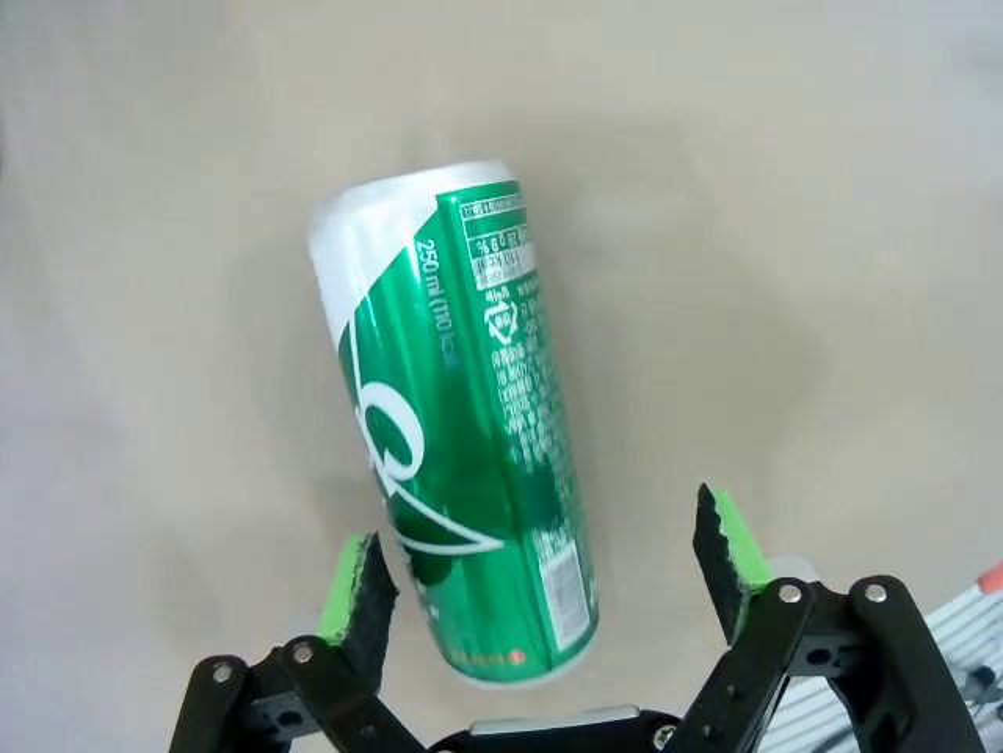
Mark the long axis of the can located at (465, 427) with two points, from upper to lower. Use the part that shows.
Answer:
(405, 173) and (532, 680)
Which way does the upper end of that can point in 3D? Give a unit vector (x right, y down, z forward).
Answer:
[-0.21, -0.95, -0.25]
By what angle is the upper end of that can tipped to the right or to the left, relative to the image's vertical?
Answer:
14° to the left
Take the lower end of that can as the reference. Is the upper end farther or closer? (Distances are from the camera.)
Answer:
closer
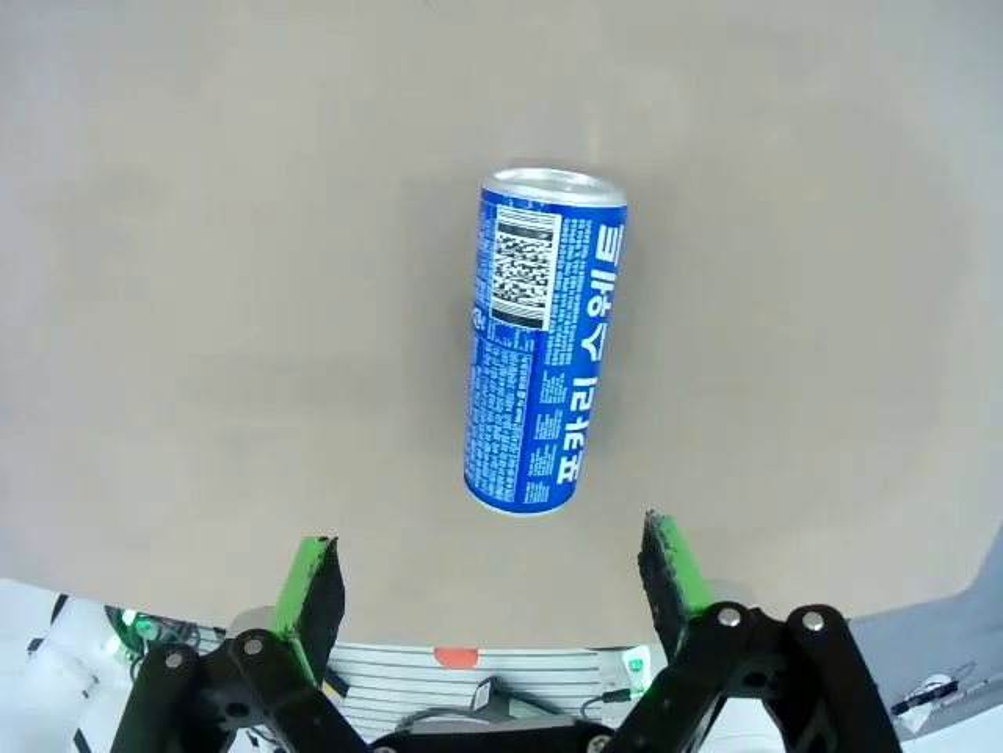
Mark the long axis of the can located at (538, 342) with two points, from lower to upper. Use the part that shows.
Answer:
(513, 514) and (561, 170)
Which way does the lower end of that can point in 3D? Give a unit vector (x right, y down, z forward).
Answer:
[-0.10, 0.87, 0.48]
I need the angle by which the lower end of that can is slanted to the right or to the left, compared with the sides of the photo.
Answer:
8° to the left
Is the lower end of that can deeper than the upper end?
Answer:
yes
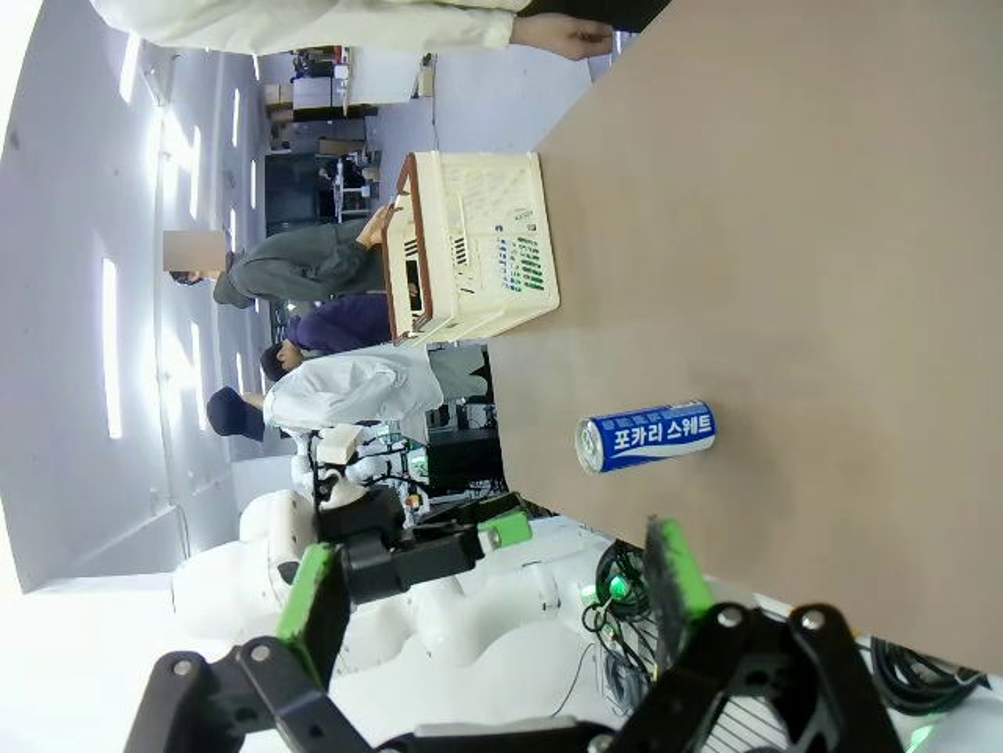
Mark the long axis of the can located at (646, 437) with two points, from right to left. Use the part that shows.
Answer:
(716, 422) and (576, 451)
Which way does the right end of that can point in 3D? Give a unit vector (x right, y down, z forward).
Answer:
[0.97, -0.14, 0.22]
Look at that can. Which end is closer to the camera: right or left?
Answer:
the left end
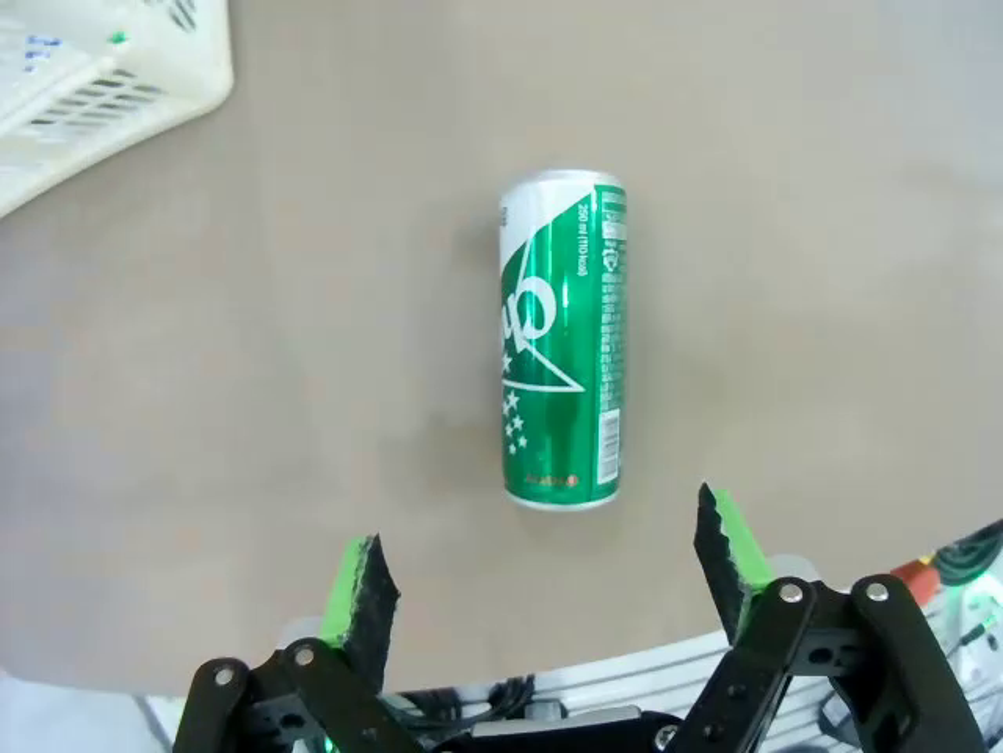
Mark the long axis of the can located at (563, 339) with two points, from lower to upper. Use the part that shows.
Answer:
(555, 509) and (567, 169)
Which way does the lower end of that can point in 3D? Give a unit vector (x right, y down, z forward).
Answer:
[-0.02, 0.99, 0.17]
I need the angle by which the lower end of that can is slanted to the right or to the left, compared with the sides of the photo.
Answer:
2° to the left
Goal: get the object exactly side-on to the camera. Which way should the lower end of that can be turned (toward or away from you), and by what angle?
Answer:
turn it 6° toward me
